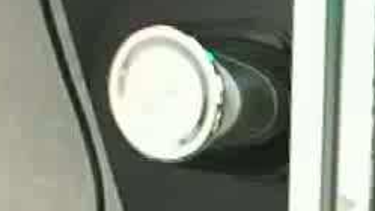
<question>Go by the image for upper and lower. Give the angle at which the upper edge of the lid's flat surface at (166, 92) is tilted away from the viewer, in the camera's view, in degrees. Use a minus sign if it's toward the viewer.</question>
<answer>2</answer>
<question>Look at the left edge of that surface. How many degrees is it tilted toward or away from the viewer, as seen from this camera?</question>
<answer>away by 39°</answer>
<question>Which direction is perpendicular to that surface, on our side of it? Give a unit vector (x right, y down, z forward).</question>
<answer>[-0.62, -0.02, -0.78]</answer>
